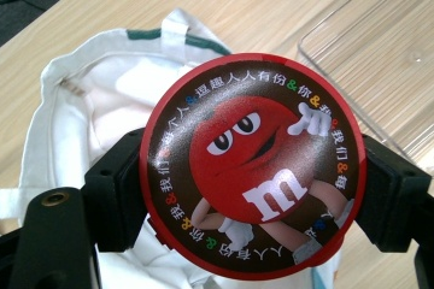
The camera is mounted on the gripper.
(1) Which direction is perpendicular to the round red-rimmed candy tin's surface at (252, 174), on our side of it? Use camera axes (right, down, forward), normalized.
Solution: x=-0.05, y=0.01, z=-1.00
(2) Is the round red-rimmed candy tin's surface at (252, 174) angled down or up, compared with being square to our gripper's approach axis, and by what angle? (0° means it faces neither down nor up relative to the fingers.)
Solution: Up by 17 deg.
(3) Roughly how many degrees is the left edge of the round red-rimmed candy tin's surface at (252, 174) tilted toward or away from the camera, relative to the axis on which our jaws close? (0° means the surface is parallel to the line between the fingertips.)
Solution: 0 deg.
